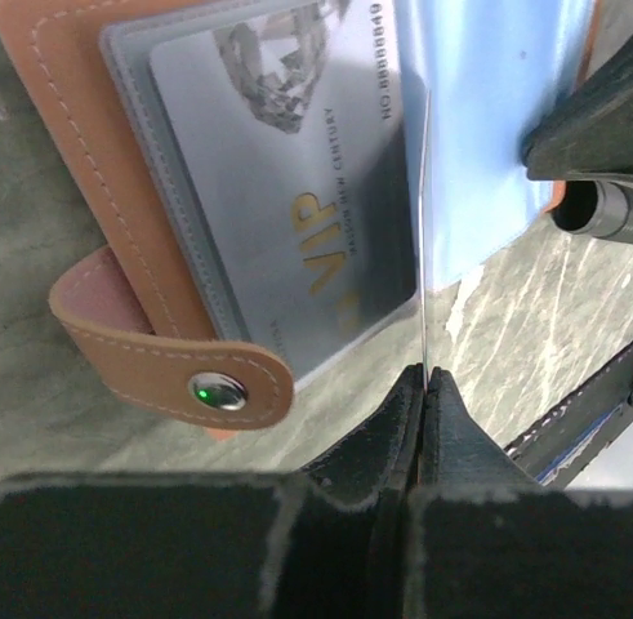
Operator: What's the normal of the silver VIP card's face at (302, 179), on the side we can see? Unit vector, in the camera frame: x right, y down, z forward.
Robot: x=0.64, y=0.39, z=-0.66
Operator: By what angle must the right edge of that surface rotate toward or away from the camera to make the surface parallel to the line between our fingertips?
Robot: Turn it 52 degrees toward the camera.
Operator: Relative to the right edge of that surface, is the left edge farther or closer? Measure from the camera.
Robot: Closer.
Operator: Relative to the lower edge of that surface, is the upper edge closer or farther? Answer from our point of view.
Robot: Closer.
